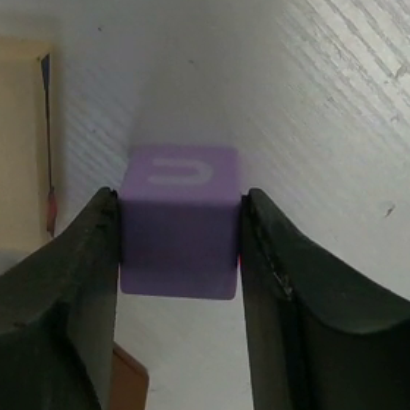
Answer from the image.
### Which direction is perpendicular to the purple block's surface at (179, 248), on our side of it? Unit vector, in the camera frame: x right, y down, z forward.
(-0.04, 0.50, -0.87)

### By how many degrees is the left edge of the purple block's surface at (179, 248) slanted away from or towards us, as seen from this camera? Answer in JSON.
{"direction": "away", "degrees": 6}

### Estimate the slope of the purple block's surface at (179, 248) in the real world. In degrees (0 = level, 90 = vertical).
1°

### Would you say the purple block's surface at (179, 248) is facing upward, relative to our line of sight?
No

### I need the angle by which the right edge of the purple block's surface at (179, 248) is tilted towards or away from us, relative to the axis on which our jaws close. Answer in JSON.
{"direction": "towards", "degrees": 4}

